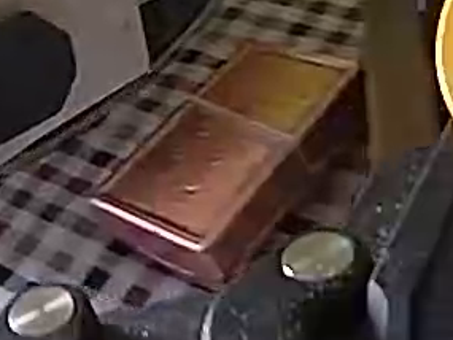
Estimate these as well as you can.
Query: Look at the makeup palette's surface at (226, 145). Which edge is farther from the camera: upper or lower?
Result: Upper
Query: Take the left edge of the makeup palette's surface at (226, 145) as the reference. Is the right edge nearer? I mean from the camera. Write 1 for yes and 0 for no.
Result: 1
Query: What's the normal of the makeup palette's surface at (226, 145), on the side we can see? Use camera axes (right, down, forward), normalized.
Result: (-0.32, -0.72, -0.62)
